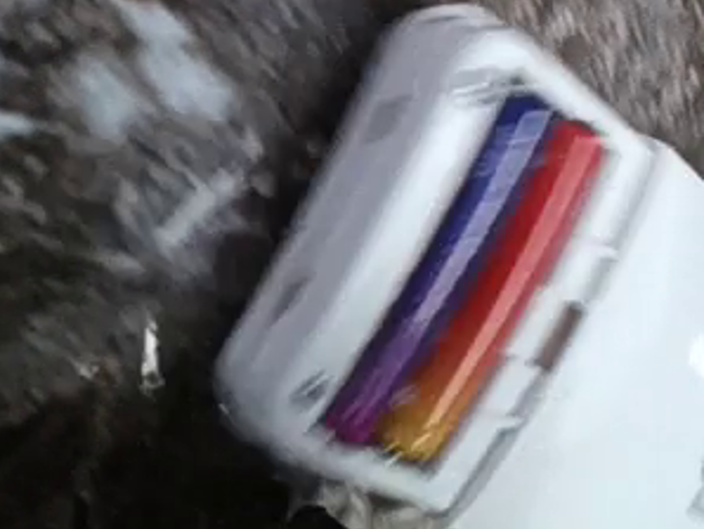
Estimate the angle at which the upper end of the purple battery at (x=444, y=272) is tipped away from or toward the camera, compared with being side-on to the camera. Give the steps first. Ends: upper (x=535, y=96); lower (x=338, y=437)
Axis, lower to upper (right, down, forward): [0.53, -0.85, 0.06]
Result: 7° away from the camera
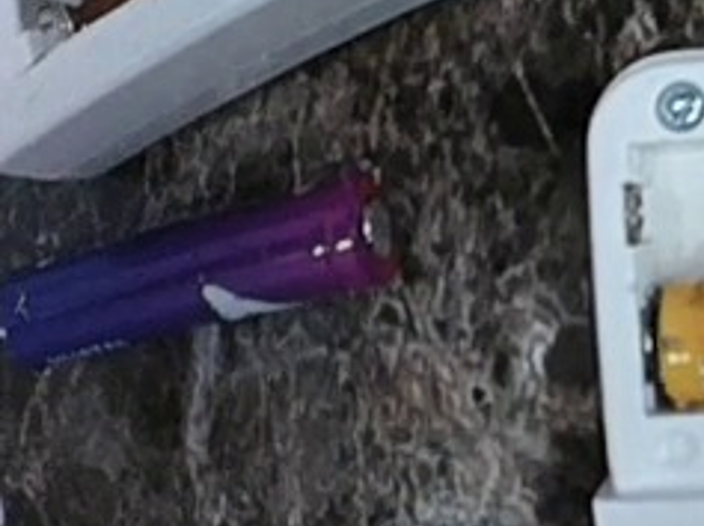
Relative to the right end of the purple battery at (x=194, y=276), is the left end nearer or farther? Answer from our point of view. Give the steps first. Ends: left (x=1, y=333); right (x=387, y=226)
Axis, right to left (right, down, forward): [-0.90, 0.20, 0.39]
Result: farther
